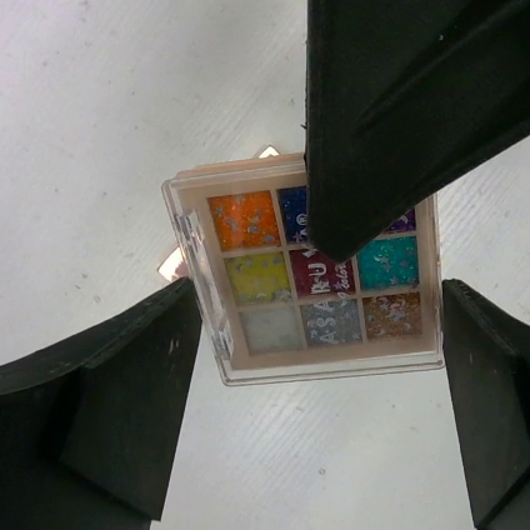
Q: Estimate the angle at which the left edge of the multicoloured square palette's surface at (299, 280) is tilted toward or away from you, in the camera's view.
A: 4° away
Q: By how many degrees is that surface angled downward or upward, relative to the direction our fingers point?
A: 28° up
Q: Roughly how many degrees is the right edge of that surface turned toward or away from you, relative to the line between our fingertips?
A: 1° away
